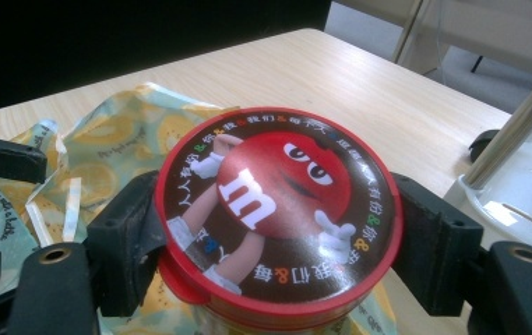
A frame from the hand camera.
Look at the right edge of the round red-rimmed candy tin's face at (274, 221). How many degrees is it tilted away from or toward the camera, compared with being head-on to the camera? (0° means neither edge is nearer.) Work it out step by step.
Normal (right, down, forward): [0.08, -0.63, -0.78]
Result: 7 degrees away
